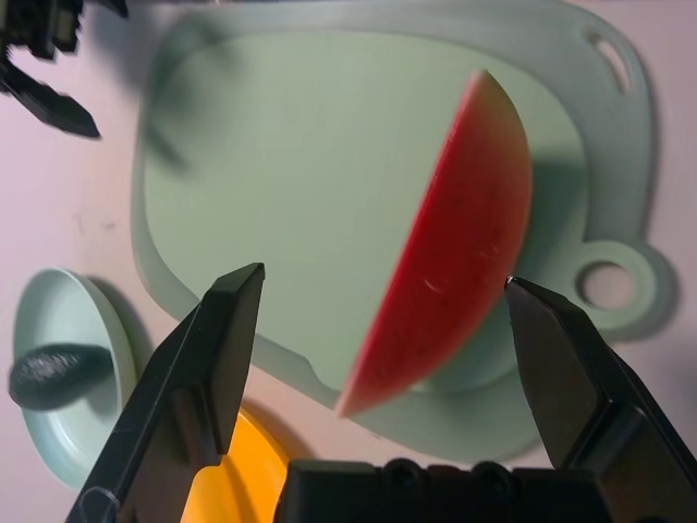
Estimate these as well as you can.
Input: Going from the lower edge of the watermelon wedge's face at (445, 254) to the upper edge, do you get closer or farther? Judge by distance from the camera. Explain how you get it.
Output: Normal (right, down, forward): [0.46, 0.41, -0.79]
Result: closer
